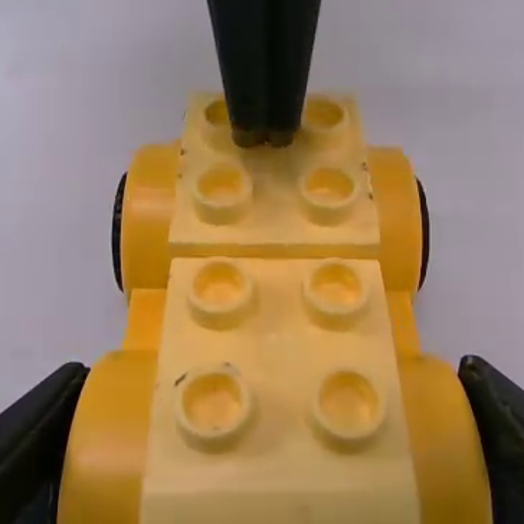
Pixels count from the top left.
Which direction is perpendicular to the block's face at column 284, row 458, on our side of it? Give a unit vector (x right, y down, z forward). (0.03, -0.53, -0.85)
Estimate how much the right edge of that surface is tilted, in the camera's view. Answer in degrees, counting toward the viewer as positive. -4
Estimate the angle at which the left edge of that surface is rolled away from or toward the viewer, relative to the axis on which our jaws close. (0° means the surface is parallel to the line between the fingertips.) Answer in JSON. {"direction": "toward", "degrees": 3}
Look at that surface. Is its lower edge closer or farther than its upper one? Closer
